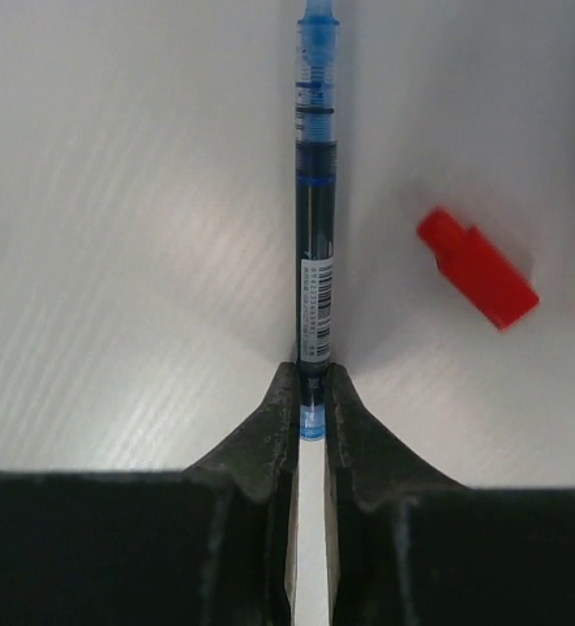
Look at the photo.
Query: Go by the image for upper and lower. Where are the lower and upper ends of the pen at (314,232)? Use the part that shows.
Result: (312,438) and (316,0)
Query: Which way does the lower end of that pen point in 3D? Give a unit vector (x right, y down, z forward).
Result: x=0.01, y=0.91, z=0.42
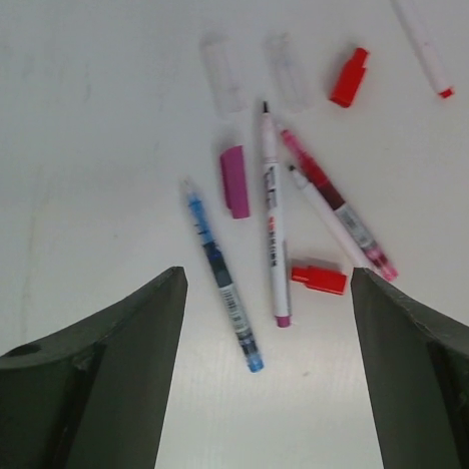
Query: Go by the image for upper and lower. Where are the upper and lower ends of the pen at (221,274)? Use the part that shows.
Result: (185,179) and (258,371)
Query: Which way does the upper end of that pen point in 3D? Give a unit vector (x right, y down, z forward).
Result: x=-0.34, y=-0.93, z=-0.10
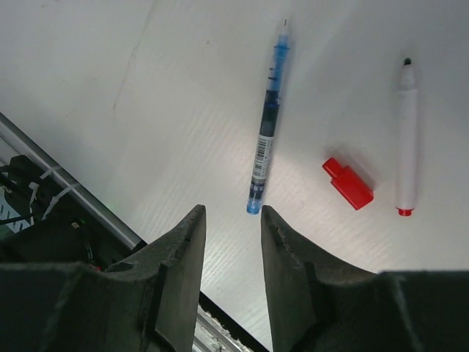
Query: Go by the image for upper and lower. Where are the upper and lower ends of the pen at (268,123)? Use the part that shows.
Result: (285,20) and (253,214)
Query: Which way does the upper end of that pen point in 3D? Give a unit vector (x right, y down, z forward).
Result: x=0.12, y=-0.92, z=-0.37
